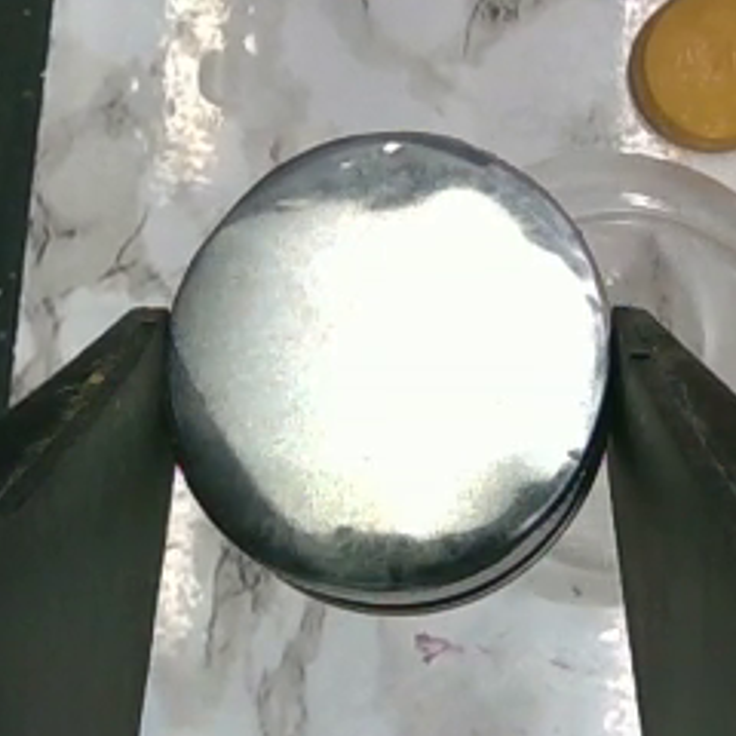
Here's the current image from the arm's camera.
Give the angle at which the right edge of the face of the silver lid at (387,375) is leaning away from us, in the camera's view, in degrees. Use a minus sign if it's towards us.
-5
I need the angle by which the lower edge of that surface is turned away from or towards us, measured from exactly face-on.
8° towards
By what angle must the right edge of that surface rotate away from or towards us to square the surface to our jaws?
turn it 2° away from us
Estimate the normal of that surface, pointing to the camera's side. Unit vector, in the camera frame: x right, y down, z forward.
[-0.11, -0.15, -0.98]
